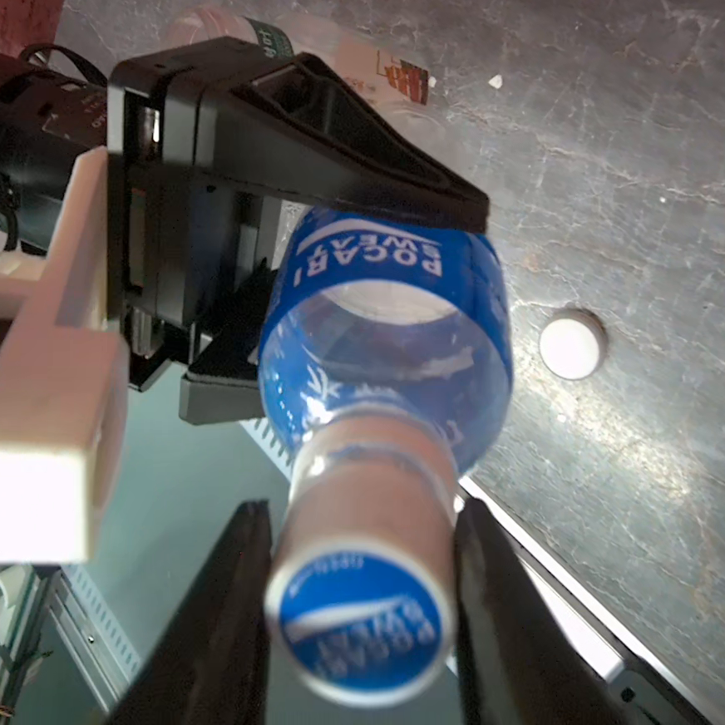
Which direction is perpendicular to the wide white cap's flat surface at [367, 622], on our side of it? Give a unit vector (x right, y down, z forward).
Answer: [-0.08, 0.37, -0.93]
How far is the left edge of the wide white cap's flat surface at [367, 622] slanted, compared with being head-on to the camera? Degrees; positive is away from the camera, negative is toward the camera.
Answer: 6
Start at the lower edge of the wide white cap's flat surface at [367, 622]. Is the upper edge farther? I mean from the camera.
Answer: No.
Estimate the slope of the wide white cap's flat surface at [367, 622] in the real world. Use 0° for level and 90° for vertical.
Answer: 27°.
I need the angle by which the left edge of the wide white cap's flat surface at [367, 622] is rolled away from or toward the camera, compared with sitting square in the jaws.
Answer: Away from the camera by 5°.
